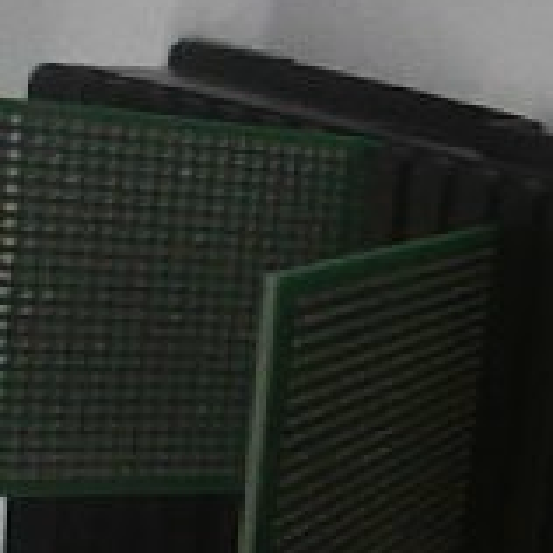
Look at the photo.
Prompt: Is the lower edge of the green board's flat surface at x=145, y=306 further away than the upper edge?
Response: yes

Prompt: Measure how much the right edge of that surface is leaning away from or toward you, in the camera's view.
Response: 15° away

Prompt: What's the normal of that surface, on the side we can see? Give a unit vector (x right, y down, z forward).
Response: (0.31, 0.17, -0.94)

